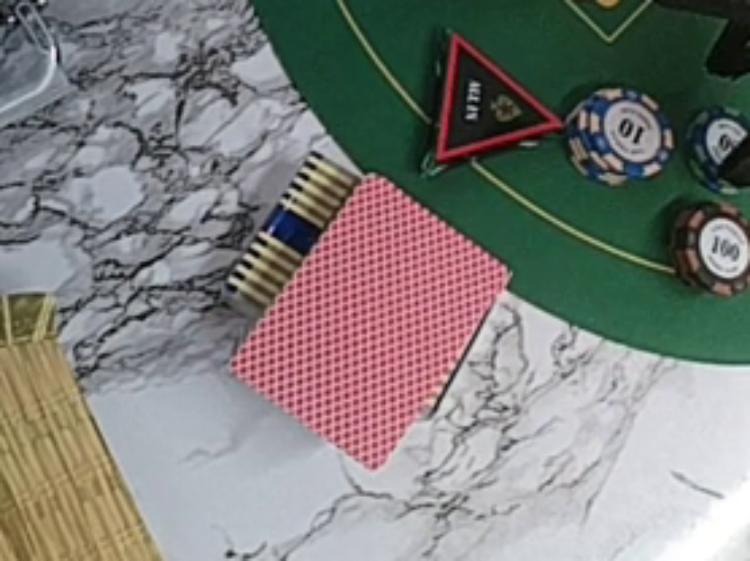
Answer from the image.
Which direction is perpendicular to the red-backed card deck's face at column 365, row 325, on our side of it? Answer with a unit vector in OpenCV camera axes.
[0.18, -0.24, -0.95]
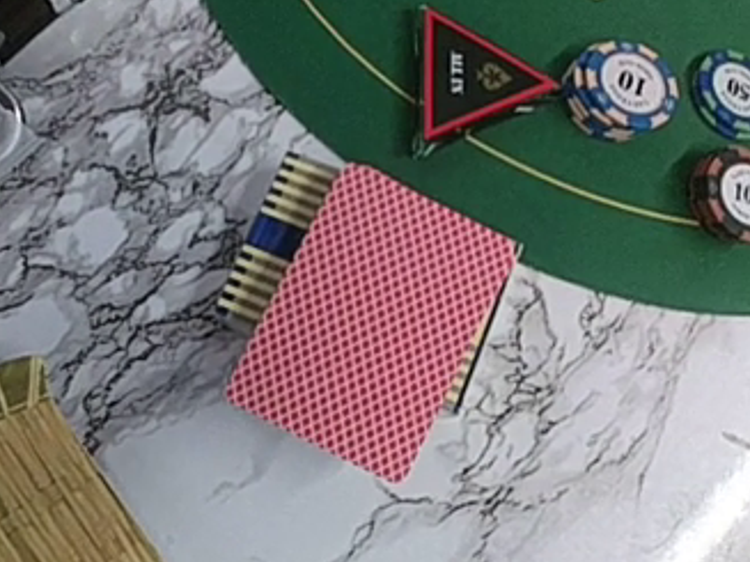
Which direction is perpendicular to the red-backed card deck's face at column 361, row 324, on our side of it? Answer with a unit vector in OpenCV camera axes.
[0.07, -0.24, -0.97]
